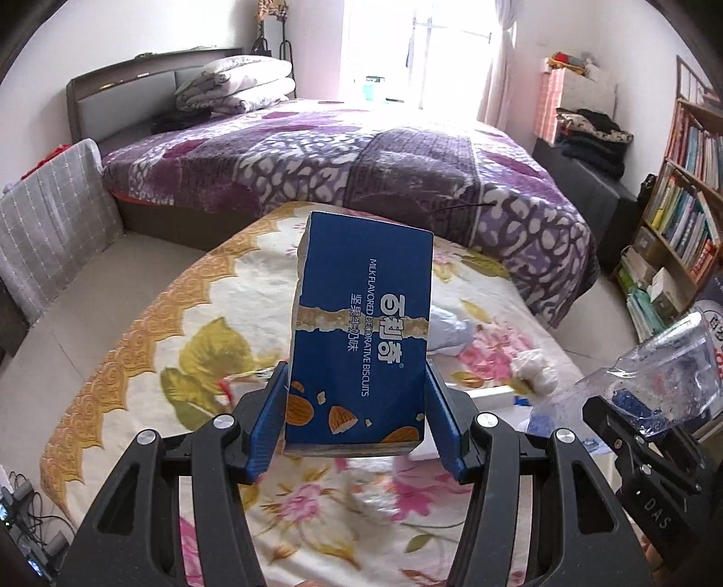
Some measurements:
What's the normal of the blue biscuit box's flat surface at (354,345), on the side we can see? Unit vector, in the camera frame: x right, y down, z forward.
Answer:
(0.18, -0.14, -0.97)
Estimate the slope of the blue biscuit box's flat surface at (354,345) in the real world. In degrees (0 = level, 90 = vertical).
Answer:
36°
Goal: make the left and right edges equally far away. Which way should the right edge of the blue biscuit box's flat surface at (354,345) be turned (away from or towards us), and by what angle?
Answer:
Turn it 9° towards us
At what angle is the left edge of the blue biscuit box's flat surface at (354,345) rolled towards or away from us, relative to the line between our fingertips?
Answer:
9° towards
